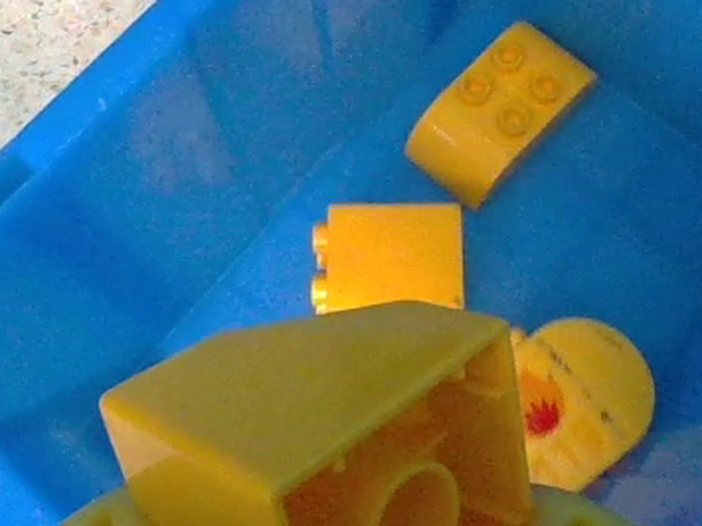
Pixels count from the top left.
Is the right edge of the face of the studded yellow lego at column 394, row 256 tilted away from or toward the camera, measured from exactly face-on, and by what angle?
0°
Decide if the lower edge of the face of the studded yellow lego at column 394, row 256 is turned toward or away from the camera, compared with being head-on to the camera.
toward
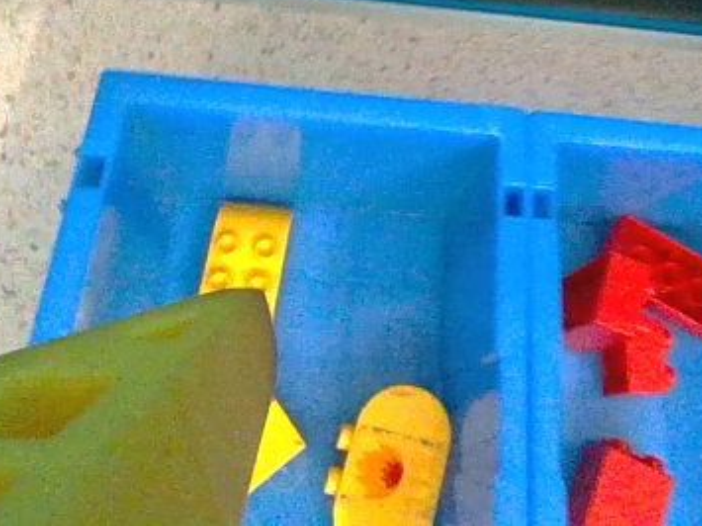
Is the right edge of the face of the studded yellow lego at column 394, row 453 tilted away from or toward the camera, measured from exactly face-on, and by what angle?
away by 3°
